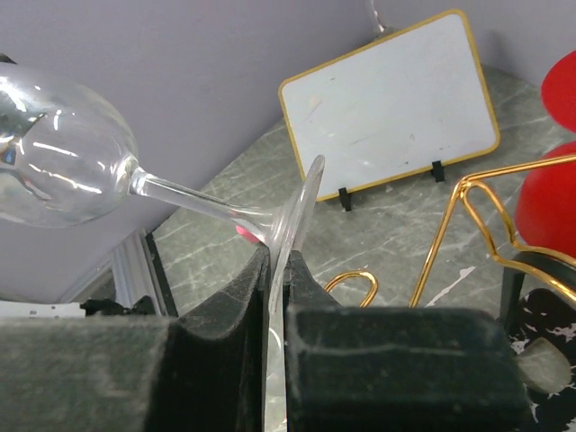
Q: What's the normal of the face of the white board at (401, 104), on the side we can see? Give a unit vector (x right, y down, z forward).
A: x=-0.36, y=0.11, z=-0.93
